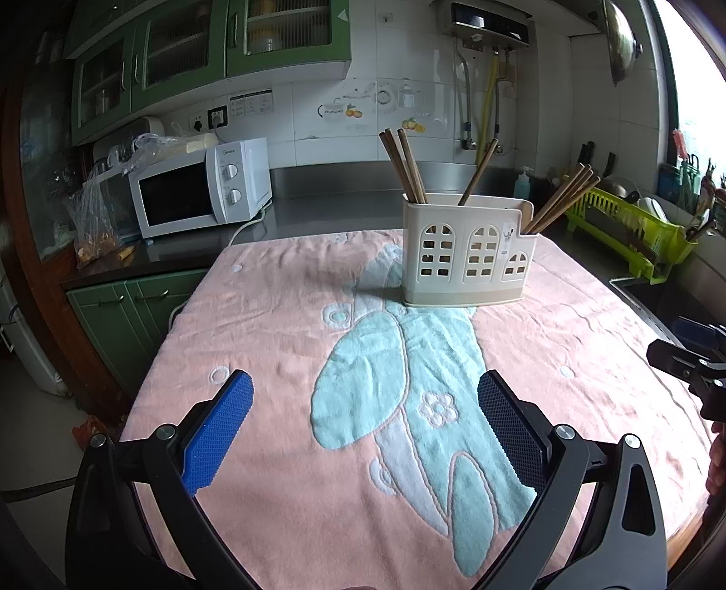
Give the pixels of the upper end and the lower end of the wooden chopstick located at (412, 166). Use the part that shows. (399, 128) and (424, 204)
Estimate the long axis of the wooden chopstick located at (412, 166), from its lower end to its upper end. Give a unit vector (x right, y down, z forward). [-0.36, -0.58, -0.73]
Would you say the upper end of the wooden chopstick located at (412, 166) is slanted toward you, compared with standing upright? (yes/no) yes
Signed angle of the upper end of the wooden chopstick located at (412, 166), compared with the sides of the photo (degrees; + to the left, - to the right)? 18
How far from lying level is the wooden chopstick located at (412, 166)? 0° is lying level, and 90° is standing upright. 64 degrees
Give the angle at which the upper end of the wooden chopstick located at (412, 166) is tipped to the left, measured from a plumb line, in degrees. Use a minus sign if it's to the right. 18
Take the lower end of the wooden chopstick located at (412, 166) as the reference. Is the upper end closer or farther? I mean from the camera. closer
